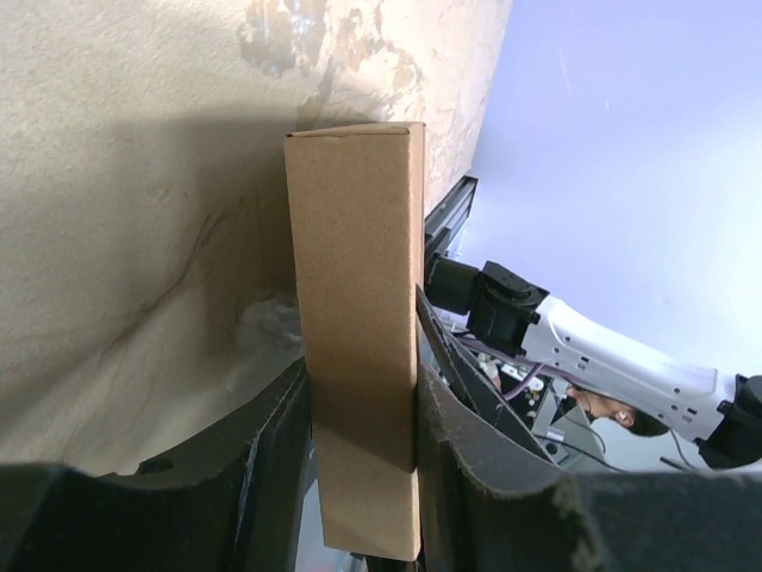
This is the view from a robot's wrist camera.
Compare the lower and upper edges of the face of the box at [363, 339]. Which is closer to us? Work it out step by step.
Normal (right, down, forward): [-0.15, 0.34, -0.93]
Result: upper
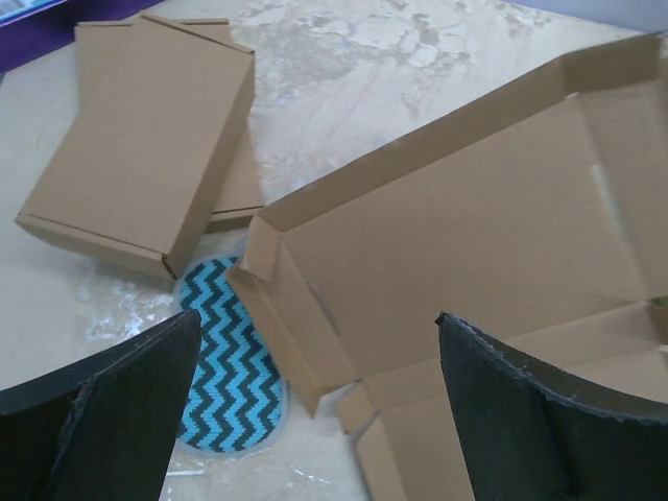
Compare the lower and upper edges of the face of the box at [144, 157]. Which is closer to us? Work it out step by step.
Normal (right, down, forward): [0.17, -0.31, -0.93]
Result: lower
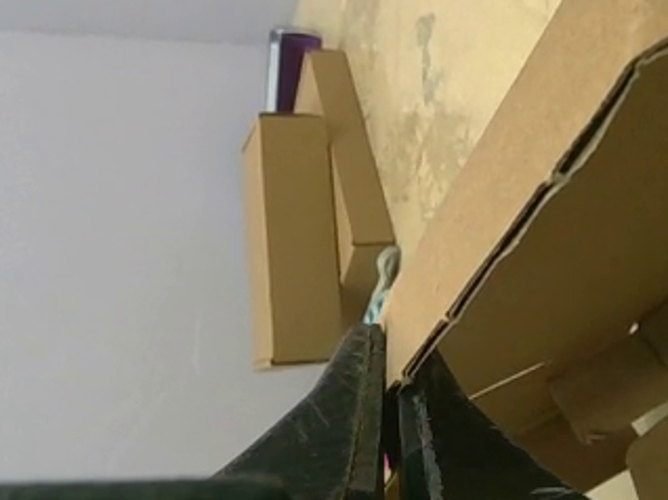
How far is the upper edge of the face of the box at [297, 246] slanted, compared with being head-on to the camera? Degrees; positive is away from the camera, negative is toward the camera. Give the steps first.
Normal (right, down, forward): [0.20, -0.17, -0.96]
Result: 10
